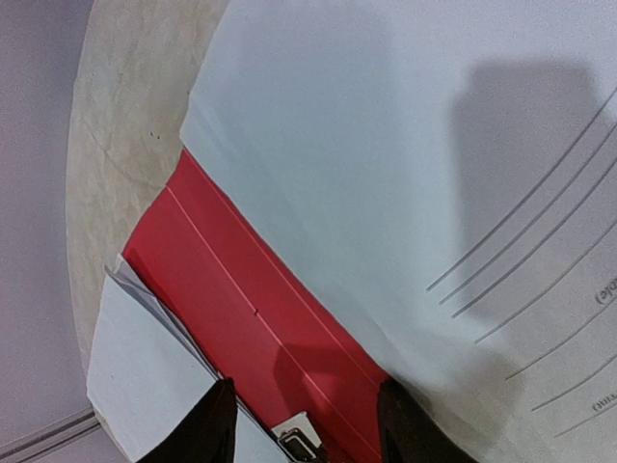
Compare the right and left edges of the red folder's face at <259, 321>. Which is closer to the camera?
Right.

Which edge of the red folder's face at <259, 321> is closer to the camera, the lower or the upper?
Upper.

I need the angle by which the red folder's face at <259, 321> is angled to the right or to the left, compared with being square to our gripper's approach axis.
30° left.

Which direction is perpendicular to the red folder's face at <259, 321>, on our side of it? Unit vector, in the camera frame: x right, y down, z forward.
x=-0.48, y=0.13, z=-0.87

